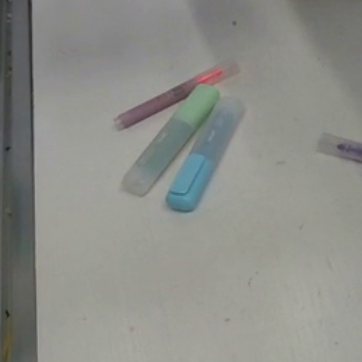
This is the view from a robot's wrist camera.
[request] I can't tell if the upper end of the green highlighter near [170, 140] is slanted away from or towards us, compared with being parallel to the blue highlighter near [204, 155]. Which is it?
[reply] towards us
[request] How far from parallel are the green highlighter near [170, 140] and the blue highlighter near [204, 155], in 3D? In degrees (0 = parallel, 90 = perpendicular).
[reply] 17°
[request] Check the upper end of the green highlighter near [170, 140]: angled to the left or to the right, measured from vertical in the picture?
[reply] to the right
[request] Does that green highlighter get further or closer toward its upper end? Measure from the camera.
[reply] further
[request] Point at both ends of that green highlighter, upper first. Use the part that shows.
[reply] [213, 86] and [129, 193]
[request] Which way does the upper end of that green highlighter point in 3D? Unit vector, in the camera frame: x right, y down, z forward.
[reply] (0.55, -0.70, 0.45)
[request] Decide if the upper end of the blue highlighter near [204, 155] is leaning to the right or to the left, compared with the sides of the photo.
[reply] to the right
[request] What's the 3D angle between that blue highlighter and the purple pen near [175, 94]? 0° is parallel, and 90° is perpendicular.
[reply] 42°
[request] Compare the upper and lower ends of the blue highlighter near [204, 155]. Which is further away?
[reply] the upper end
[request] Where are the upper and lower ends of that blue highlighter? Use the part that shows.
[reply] [235, 97] and [174, 210]
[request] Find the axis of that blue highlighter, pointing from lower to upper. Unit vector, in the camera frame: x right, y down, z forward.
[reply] (0.37, -0.65, 0.67)
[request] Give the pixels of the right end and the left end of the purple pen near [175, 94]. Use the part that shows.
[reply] [236, 63] and [116, 125]
